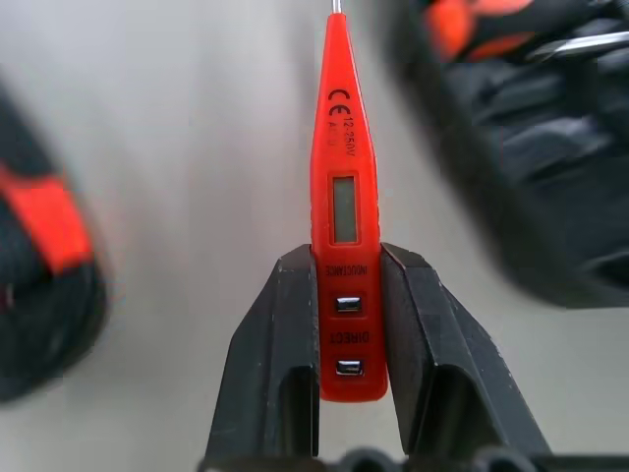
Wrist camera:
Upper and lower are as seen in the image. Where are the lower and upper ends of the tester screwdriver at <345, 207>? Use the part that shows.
<358, 401> and <332, 0>
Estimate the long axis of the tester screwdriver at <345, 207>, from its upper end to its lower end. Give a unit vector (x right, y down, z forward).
[0.05, 0.99, -0.16]
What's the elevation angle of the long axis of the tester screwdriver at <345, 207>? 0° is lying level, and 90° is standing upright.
7°.
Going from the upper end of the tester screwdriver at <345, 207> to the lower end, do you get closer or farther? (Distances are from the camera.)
Closer.
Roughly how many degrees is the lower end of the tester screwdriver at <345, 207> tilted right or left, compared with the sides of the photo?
Right by 4°.
